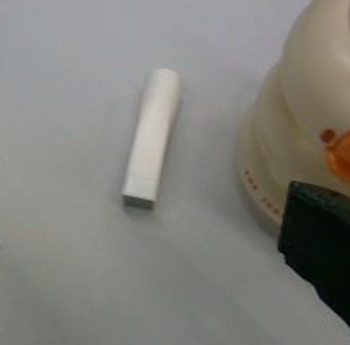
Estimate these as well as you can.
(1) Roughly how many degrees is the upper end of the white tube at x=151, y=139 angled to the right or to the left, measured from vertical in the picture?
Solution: 13 degrees to the right
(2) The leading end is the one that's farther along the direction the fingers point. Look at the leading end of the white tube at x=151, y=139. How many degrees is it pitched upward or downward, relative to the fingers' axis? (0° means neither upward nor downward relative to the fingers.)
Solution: 51 degrees upward
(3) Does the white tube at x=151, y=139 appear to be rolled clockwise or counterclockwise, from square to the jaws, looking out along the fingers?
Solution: Clockwise
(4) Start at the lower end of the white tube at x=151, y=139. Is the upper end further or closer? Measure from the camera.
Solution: Further
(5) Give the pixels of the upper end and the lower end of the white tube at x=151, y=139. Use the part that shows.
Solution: x=166, y=69 and x=136, y=206
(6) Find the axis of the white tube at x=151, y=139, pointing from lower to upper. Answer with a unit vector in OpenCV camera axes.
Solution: x=0.16, y=-0.90, z=0.40
